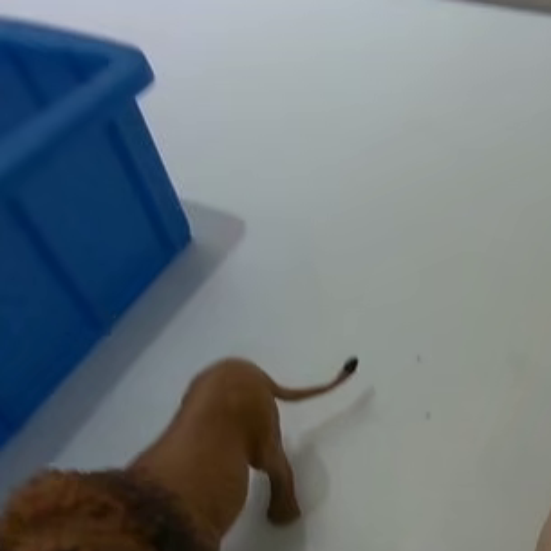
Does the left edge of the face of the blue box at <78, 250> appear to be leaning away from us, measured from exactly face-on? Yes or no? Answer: no
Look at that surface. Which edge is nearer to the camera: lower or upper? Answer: the upper edge
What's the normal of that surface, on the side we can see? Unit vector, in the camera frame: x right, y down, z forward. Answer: [0.87, 0.21, -0.44]
